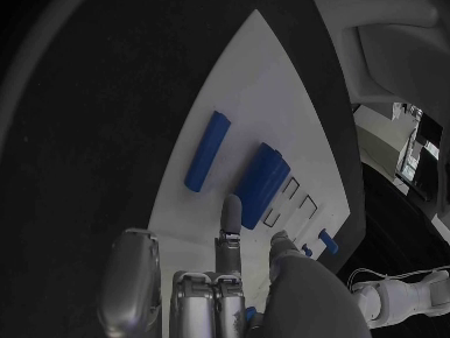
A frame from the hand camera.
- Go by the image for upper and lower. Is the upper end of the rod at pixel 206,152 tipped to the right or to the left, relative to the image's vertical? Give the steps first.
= Ends: upper 223,115; lower 191,189
Result: To the right
